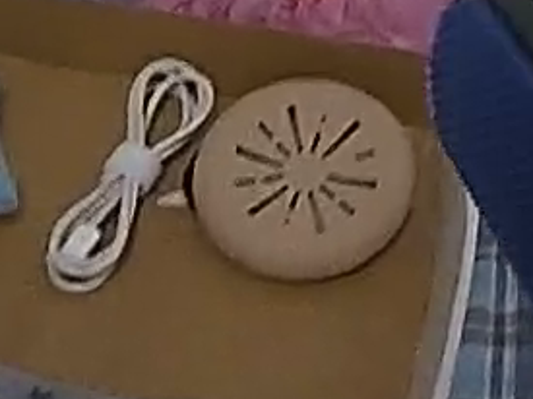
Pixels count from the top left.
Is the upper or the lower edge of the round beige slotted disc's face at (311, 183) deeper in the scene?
The upper edge
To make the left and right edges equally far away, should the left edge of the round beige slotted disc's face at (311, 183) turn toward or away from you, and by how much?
Turn it 2° away from me
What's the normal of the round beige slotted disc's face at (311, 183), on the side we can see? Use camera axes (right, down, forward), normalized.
x=0.00, y=-0.41, z=-0.91
